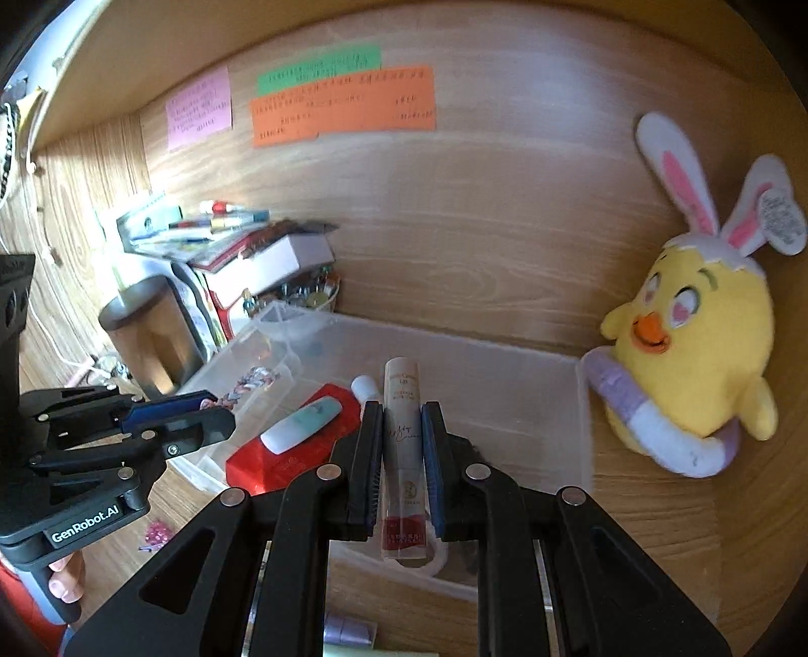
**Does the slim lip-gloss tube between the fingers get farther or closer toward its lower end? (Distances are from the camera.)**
closer

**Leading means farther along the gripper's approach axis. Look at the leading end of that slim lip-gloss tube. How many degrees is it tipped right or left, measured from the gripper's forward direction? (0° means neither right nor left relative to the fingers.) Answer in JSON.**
{"direction": "left", "degrees": 1}

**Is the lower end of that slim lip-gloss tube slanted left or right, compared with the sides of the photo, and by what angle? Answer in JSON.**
{"direction": "right", "degrees": 1}

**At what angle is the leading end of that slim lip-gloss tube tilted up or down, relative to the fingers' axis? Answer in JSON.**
{"direction": "up", "degrees": 33}

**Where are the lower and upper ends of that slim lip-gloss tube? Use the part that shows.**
405,559 and 402,357

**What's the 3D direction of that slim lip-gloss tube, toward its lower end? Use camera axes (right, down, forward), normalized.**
(0.02, 0.73, -0.69)

